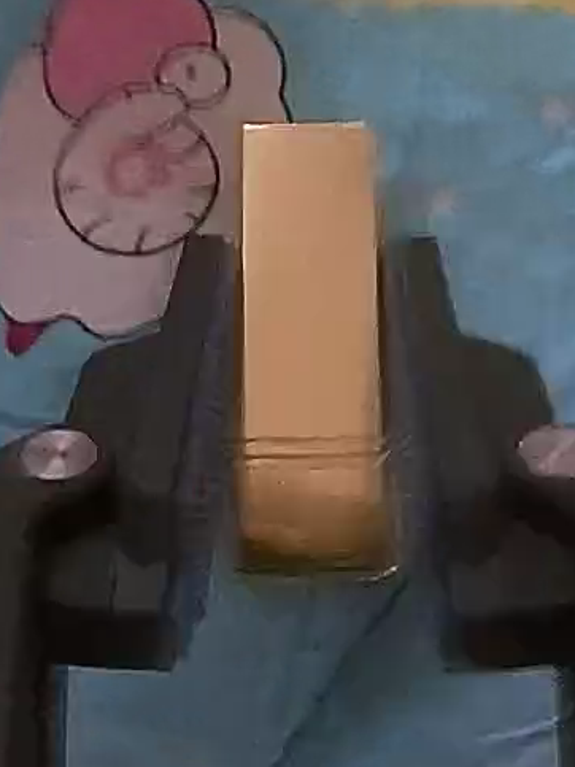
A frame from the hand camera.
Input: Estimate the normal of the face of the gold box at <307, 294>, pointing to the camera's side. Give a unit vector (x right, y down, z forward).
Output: (-0.04, -0.26, -0.97)
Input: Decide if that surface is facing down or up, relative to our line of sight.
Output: Up
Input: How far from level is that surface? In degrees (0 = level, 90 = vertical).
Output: 2°
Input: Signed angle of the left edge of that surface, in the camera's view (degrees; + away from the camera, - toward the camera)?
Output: 1
